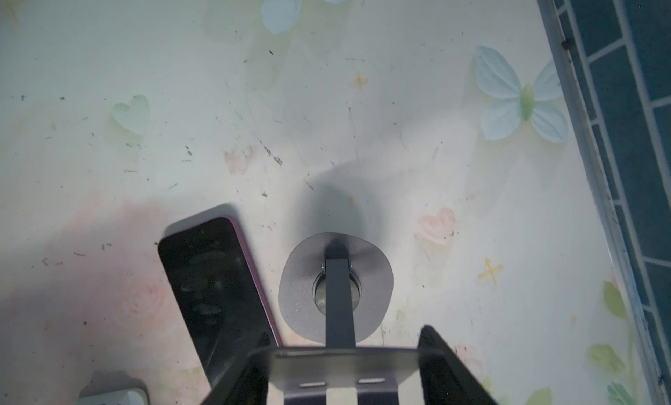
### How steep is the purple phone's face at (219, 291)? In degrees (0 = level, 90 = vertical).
2°

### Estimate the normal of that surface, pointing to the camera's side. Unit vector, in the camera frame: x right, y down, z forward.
x=0.00, y=0.05, z=-1.00

